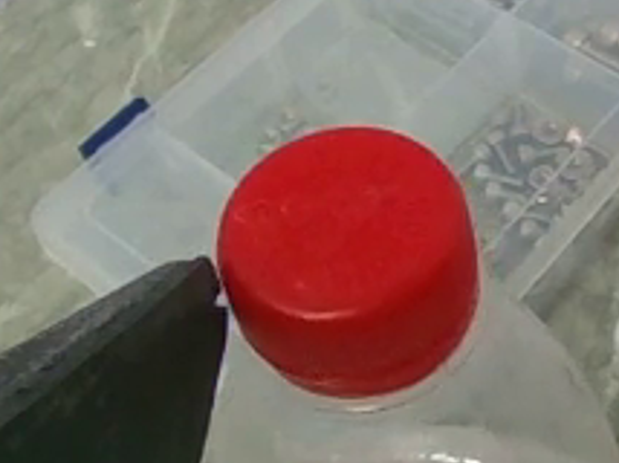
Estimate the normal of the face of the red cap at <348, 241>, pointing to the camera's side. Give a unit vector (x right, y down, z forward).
[-0.21, -0.53, -0.82]

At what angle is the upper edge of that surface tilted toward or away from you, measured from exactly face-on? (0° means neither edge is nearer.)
32° away from me

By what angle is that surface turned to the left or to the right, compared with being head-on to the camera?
13° to the left

